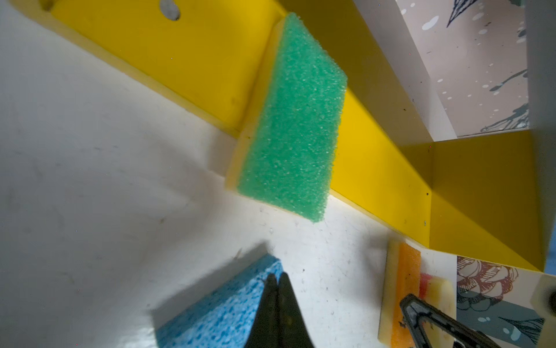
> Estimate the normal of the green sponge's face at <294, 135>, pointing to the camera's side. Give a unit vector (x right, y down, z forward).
(0.61, -0.03, -0.79)
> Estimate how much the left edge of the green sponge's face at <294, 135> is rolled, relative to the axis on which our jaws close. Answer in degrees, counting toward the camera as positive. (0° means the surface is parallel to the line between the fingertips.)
37
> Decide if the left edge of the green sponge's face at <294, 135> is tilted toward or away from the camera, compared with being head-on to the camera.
toward
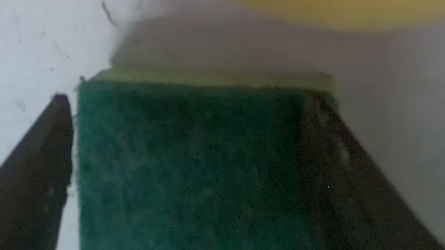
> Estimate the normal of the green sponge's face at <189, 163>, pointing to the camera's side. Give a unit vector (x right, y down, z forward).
(-0.09, 0.36, -0.93)
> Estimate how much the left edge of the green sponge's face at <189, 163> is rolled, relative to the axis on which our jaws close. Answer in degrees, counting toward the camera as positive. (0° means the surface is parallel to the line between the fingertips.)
-10
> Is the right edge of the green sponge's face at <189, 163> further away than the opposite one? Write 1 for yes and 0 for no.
0
